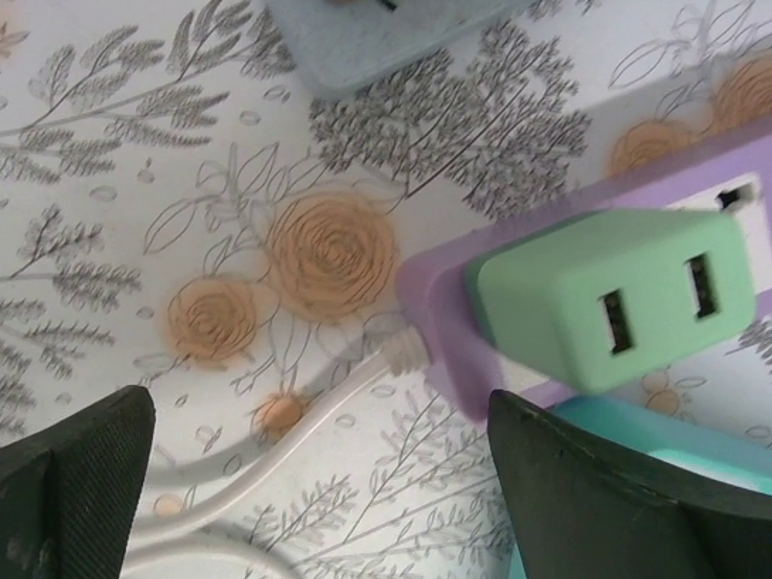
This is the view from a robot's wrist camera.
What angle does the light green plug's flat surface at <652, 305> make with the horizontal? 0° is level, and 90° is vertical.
2°

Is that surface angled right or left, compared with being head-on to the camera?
right

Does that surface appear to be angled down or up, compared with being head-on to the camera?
down

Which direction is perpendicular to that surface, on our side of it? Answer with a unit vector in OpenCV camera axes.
x=0.22, y=0.10, z=-0.97

